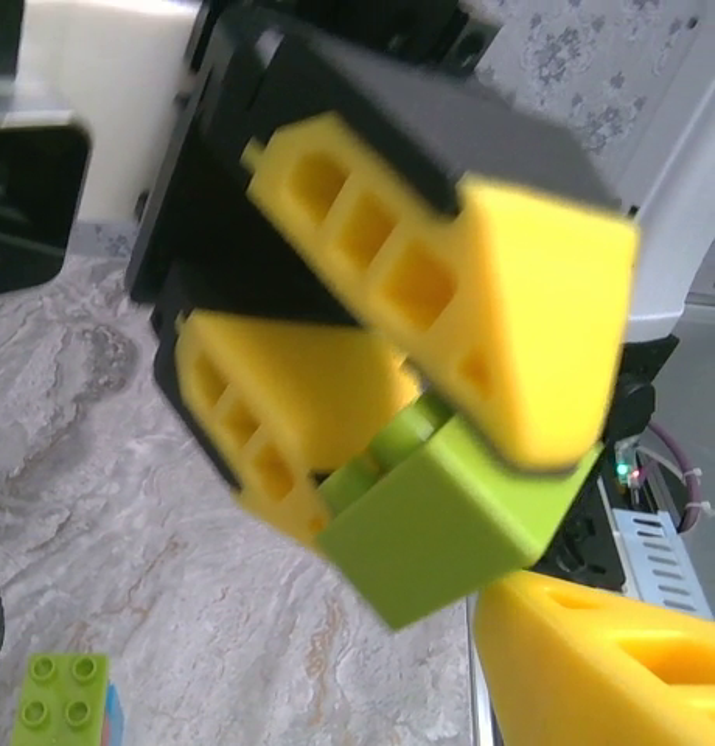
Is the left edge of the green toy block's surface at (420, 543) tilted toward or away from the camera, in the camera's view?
away

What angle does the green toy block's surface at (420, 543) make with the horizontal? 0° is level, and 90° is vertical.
83 degrees

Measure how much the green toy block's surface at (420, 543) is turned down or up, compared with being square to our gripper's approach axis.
down by 3 degrees

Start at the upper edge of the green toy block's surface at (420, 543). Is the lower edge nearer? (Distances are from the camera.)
nope

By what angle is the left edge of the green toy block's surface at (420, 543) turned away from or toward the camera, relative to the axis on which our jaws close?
away by 38 degrees

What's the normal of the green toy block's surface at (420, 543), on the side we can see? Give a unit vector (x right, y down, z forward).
x=-0.46, y=0.39, z=-0.80

